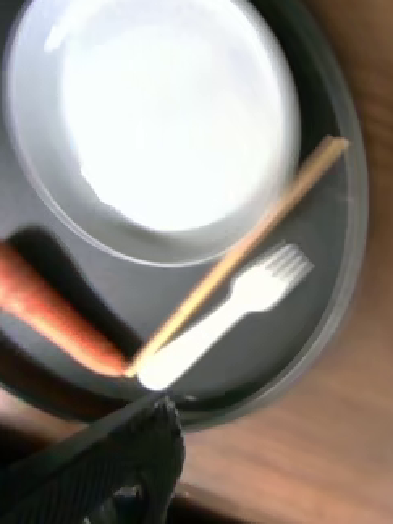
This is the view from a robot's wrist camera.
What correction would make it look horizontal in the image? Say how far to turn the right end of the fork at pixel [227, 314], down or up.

Turn it 40° down.

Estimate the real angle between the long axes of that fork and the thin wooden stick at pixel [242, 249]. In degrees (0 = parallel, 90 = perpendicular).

6°.

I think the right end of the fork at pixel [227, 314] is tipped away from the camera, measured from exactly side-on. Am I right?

Nope.

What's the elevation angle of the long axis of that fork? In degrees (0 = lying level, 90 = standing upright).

3°.

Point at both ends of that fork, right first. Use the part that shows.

[302, 252] and [143, 384]

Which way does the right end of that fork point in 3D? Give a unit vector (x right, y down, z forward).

(0.61, -0.58, -0.55)

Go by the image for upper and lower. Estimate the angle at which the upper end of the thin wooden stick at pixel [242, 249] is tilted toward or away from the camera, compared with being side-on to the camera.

33° toward the camera.

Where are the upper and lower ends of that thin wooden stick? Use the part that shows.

[344, 139] and [126, 375]

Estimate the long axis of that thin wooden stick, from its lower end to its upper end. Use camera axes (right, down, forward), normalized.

(0.53, -0.64, -0.56)

